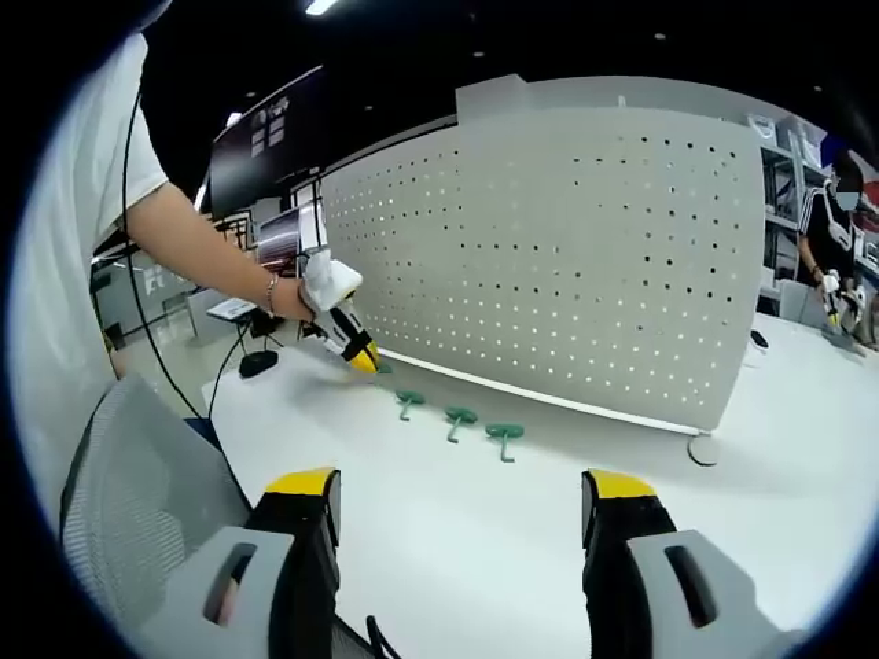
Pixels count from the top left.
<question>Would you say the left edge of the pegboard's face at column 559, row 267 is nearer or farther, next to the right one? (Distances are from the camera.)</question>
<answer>farther</answer>
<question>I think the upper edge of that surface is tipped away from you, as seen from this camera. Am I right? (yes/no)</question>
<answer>no</answer>
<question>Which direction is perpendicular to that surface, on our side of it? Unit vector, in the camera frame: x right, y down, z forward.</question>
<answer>x=-0.61, y=0.33, z=-0.72</answer>
